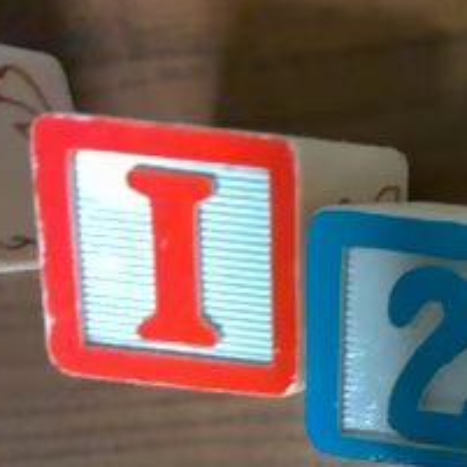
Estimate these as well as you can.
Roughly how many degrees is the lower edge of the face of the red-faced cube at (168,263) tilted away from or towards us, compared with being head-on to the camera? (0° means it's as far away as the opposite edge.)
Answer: 7° away
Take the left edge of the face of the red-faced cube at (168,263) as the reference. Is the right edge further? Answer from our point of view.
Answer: no
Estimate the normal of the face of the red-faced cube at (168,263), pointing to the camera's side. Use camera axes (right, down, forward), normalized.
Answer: (-0.53, 0.06, -0.84)
